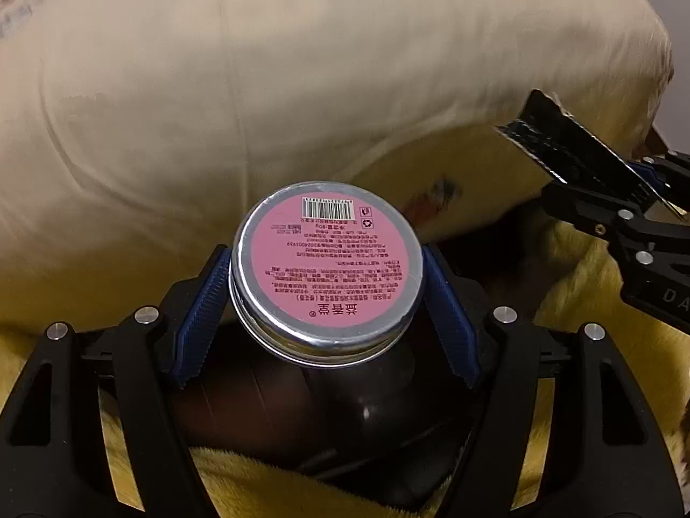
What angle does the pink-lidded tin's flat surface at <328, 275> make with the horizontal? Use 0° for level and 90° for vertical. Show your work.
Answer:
Normal (right, down, forward): (0.14, -0.47, -0.87)
Up: (0.08, -0.31, -0.95)
Result: 11 degrees
